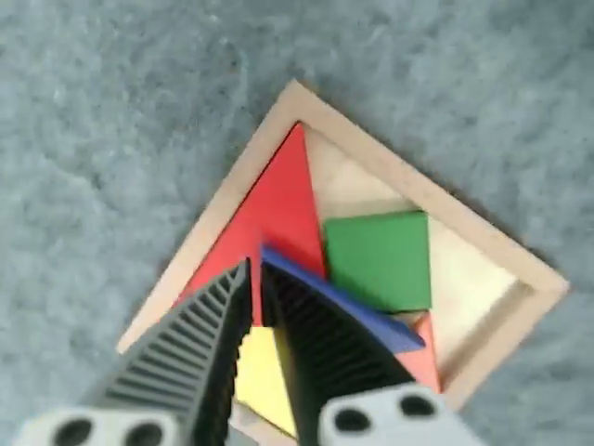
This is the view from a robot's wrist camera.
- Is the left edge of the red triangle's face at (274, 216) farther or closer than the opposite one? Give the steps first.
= Normal (right, down, forward): (-0.09, 0.20, -0.98)
Result: Farther
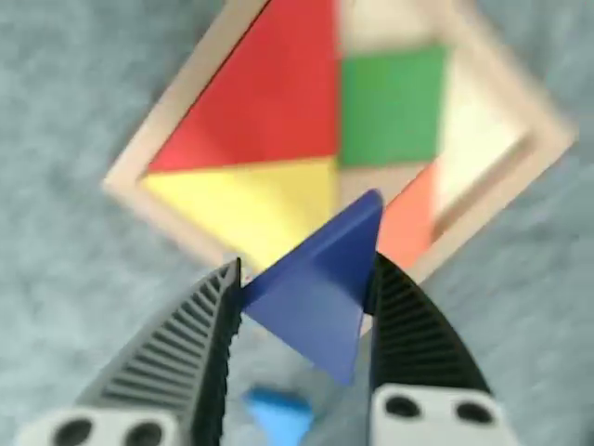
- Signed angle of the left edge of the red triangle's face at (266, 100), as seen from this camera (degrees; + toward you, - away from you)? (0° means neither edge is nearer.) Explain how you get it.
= Normal (right, down, forward): (0.01, 0.39, -0.92)
Result: -4
